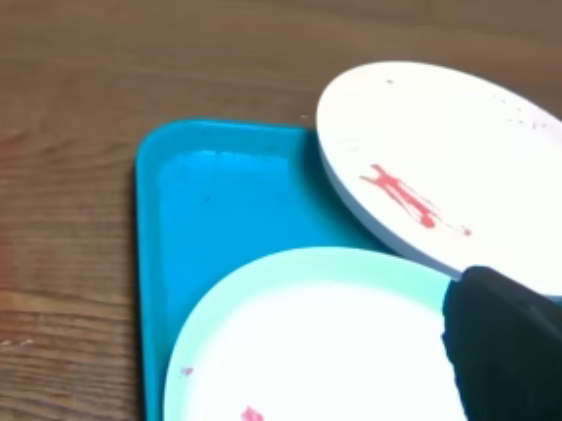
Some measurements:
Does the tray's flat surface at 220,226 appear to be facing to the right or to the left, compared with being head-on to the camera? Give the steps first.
Normal (right, down, forward): x=0.25, y=-0.72, z=-0.65
Result: to the right

